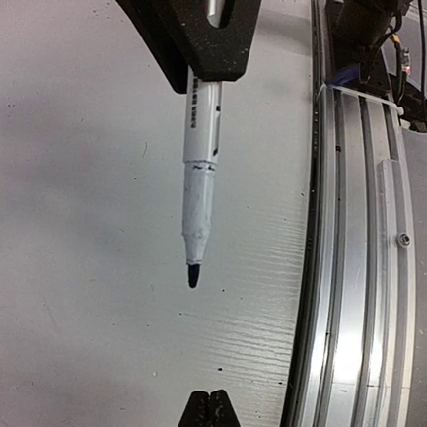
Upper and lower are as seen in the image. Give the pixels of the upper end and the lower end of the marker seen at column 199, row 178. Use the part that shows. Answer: column 206, row 69 and column 193, row 287
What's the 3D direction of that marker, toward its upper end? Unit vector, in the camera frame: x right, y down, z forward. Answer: (0.06, -1.00, -0.07)
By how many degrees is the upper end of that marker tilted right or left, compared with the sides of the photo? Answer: Right by 3°.
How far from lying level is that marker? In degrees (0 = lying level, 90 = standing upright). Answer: 30°.
